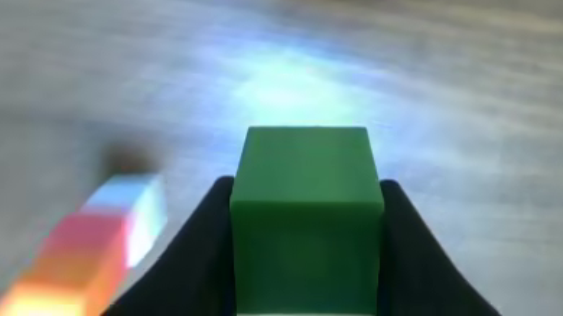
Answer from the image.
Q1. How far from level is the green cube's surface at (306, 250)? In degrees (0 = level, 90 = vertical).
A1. 4 degrees

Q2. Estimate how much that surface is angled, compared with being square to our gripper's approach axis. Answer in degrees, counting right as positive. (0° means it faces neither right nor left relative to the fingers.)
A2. 2

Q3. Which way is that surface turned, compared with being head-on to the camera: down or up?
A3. Down

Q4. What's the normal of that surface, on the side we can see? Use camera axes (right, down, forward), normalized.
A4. x=-0.02, y=0.41, z=-0.91

